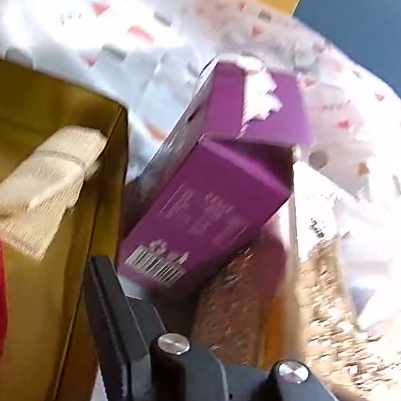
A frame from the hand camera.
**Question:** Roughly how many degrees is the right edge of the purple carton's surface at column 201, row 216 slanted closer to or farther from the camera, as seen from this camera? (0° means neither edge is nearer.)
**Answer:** Closer by 8 degrees.

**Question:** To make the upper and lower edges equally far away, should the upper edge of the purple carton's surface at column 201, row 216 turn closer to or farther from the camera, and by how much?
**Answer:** Turn it farther from the camera by 41 degrees.

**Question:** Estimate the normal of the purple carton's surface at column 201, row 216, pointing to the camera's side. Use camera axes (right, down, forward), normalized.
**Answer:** [-0.10, 0.62, -0.78]

